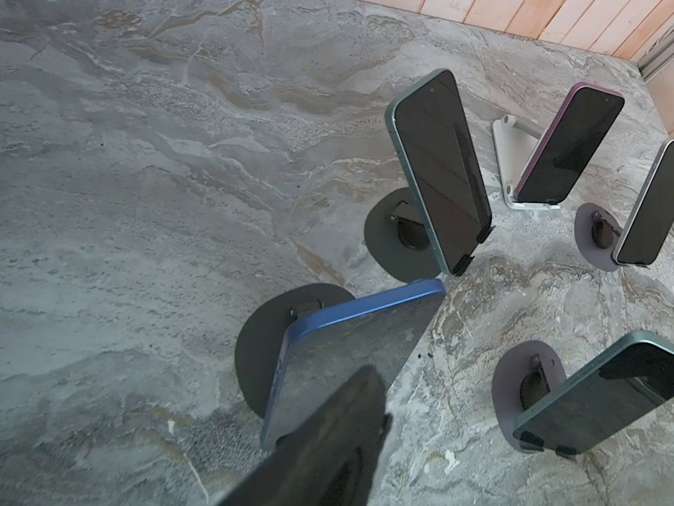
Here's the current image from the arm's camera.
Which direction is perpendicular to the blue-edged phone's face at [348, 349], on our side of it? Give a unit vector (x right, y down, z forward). [0.26, 0.82, -0.51]
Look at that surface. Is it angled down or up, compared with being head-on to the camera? Down.
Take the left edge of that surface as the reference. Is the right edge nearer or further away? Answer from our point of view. Further away.
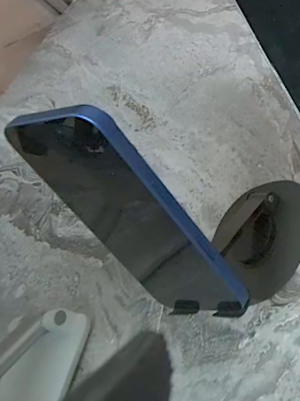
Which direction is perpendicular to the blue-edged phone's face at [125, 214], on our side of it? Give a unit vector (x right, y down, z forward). [-0.52, 0.73, -0.44]
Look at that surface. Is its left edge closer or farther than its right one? Farther.
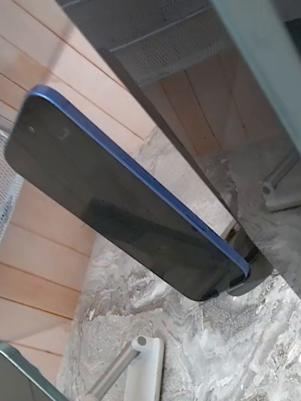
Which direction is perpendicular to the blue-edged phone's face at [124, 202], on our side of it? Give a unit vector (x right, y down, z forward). [-0.42, 0.65, -0.63]
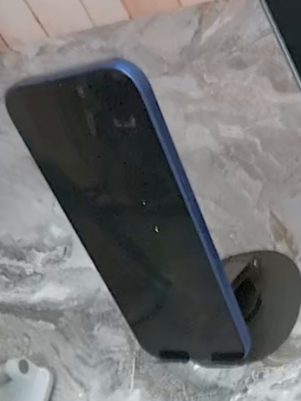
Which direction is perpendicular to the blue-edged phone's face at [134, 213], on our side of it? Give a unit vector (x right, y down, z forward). [-0.45, 0.54, -0.71]
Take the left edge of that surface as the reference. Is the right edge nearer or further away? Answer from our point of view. Nearer.
